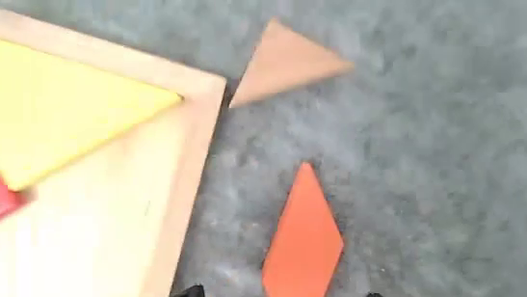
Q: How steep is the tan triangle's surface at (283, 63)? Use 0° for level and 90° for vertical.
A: 0°.
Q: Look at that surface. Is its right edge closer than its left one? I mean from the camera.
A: No.
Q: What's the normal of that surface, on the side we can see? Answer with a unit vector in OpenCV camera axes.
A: [0.13, -0.05, -0.99]
